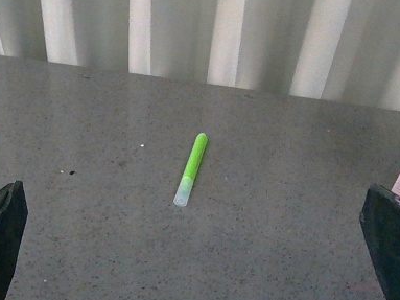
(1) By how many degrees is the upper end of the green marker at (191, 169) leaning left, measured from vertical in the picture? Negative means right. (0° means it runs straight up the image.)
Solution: -19
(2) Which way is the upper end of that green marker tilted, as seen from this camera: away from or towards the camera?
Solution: Away from the camera
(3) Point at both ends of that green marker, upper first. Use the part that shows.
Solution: (204, 133) and (178, 206)
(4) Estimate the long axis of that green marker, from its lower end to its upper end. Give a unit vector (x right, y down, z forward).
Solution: x=0.21, y=-0.60, z=0.78
